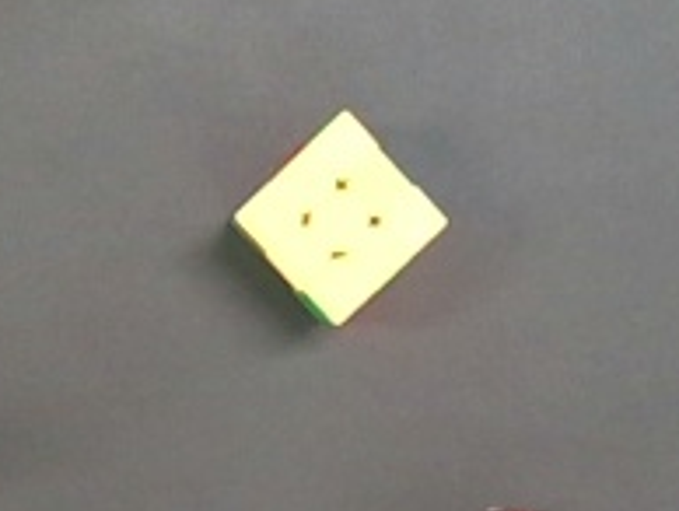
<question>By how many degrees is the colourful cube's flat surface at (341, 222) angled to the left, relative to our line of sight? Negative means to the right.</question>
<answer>-1</answer>
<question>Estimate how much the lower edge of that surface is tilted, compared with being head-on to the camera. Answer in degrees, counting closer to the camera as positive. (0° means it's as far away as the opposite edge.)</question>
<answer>0</answer>
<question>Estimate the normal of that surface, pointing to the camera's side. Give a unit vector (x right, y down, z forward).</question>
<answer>x=0.02, y=0.03, z=-1.00</answer>
